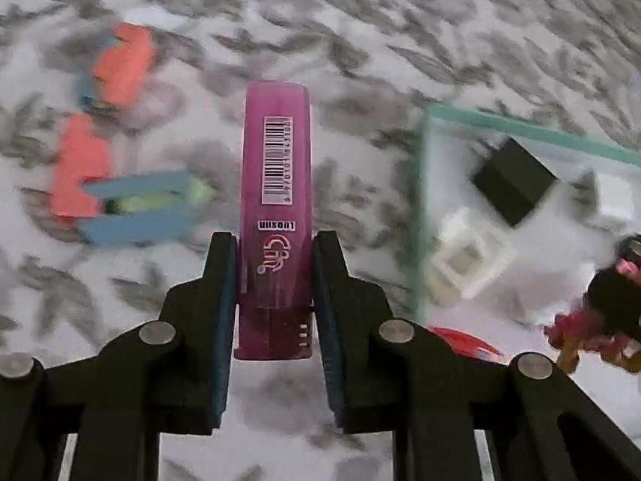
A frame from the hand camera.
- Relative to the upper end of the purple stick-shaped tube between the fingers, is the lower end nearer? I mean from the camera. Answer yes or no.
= yes
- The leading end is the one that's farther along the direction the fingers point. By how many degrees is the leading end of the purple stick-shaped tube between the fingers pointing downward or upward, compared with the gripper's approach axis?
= up by 50°
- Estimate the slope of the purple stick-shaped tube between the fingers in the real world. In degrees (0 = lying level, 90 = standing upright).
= 8°
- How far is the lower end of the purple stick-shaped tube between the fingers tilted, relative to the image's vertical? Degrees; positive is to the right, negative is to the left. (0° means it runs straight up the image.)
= -1
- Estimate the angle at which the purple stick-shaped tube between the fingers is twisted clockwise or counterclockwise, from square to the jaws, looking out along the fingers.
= CW by 2°
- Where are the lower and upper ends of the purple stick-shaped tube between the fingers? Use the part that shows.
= (274, 360) and (280, 82)
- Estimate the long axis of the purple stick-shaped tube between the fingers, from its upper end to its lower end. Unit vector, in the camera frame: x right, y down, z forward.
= [0.01, 0.98, -0.18]
